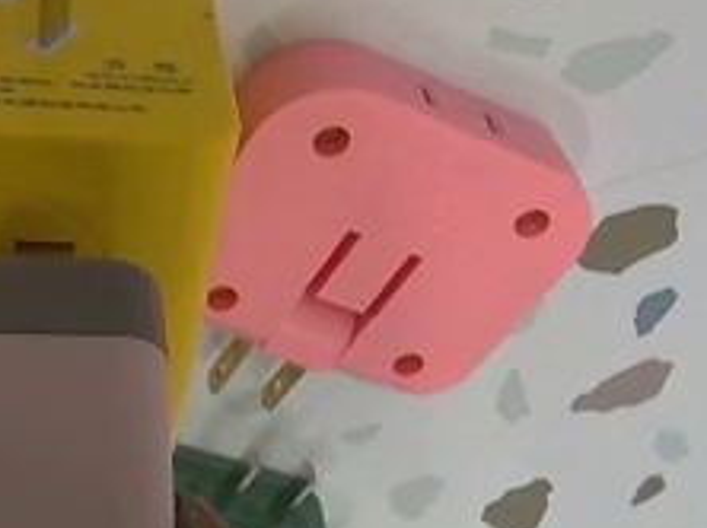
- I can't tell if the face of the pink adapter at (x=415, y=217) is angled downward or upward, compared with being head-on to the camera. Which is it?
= Downward.
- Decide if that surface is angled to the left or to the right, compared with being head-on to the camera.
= To the right.
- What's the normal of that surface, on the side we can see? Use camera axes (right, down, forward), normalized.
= [0.18, 0.62, -0.76]
